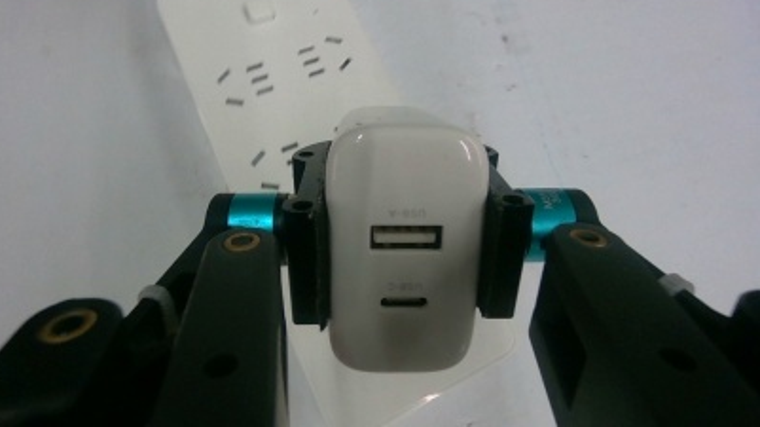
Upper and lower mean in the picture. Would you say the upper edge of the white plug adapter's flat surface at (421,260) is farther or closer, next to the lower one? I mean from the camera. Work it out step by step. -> Normal (right, down, forward): [0.14, 0.27, -0.95]
Result: closer
